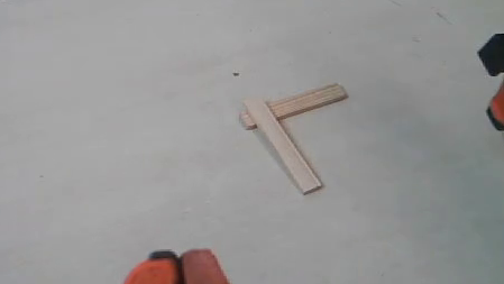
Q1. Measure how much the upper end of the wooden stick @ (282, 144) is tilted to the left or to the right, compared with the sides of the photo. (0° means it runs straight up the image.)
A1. left by 34 degrees

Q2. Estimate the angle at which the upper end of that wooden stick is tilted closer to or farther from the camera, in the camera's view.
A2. farther by 26 degrees

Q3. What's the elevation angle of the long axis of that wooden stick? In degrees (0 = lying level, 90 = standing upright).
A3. 3 degrees

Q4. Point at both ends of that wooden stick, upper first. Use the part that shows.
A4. (250, 97) and (314, 191)

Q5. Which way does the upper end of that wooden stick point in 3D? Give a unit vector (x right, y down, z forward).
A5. (-0.48, -0.75, 0.47)

